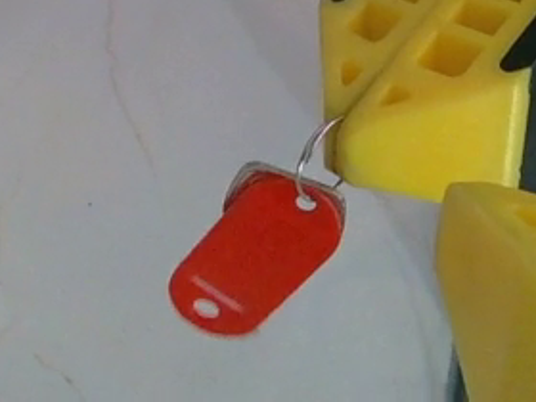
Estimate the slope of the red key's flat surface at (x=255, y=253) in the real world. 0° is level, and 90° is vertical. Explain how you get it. Normal (right, down, forward): [-0.15, 0.54, -0.83]
Up: [0.60, -0.44, -0.67]
Result: 77°
